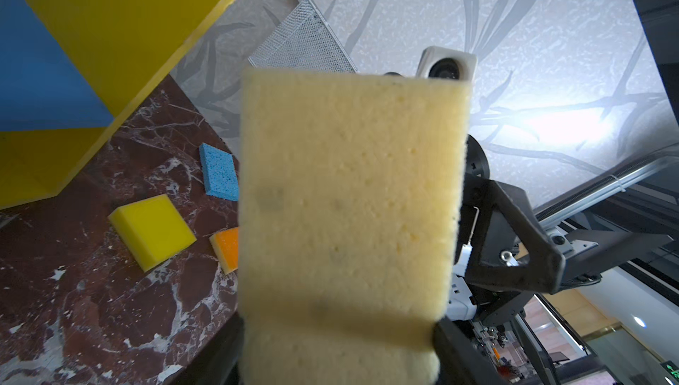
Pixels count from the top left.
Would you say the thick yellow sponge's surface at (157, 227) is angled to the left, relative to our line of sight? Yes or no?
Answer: No
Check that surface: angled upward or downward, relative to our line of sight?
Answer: Upward
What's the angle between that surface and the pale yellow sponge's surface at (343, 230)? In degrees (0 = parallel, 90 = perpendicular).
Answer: 80 degrees
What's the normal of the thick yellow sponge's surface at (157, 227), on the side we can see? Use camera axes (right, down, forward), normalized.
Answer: x=0.80, y=-0.53, z=-0.29
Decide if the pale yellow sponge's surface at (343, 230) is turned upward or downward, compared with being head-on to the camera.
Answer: Downward
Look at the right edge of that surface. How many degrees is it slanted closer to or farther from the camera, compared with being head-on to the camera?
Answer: 2 degrees closer to the camera
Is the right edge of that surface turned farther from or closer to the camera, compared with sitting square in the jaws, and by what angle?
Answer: 4 degrees closer to the camera
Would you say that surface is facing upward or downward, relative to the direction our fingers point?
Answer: Upward
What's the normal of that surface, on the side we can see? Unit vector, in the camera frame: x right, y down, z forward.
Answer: x=-0.04, y=0.15, z=-0.99
